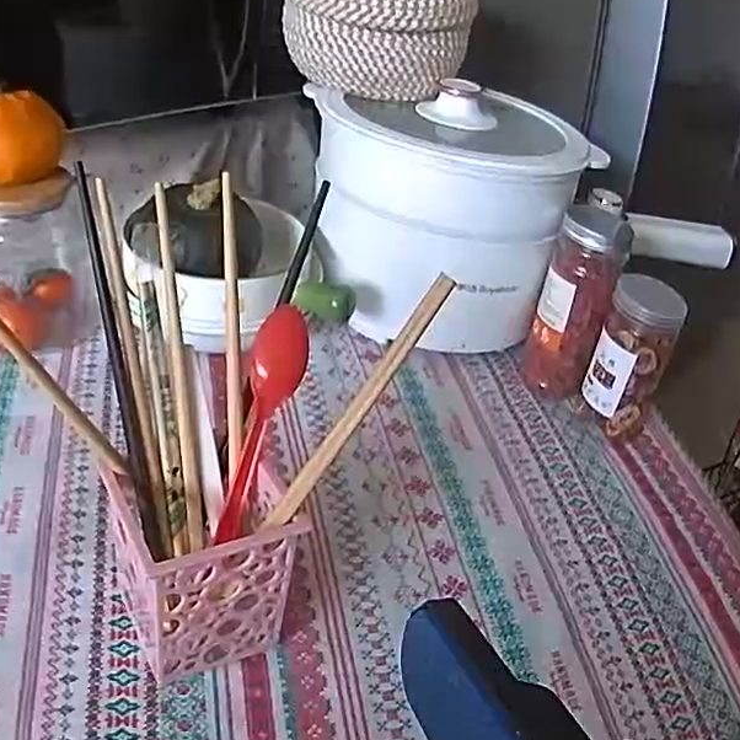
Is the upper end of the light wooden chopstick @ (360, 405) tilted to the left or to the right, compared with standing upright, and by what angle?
to the right by 25 degrees
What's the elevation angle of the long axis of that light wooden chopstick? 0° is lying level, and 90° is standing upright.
58 degrees
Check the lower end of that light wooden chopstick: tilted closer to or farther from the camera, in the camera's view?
farther from the camera
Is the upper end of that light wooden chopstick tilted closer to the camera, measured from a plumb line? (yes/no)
no
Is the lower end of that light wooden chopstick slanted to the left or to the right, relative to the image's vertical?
to the left
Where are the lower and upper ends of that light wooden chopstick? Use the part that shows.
(267, 532) and (448, 276)
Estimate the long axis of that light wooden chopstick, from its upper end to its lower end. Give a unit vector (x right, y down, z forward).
x=-0.57, y=0.80, z=0.18
